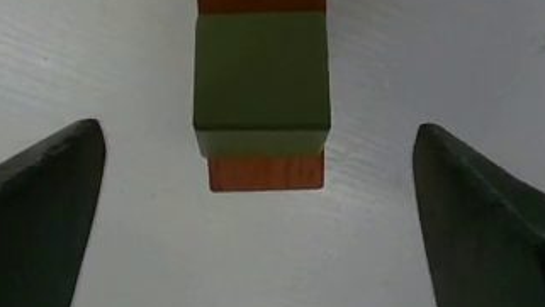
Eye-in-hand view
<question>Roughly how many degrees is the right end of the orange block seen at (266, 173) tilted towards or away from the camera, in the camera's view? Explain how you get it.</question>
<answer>Ends: right (323, 172); left (208, 175)
Axis, left to right (right, down, forward): (1.00, -0.02, 0.09)
Result: 5 degrees away from the camera</answer>
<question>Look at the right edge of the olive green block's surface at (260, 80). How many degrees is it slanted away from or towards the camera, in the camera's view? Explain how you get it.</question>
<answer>Normal (right, down, forward): (0.02, -0.16, -0.99)
Result: 0 degrees</answer>
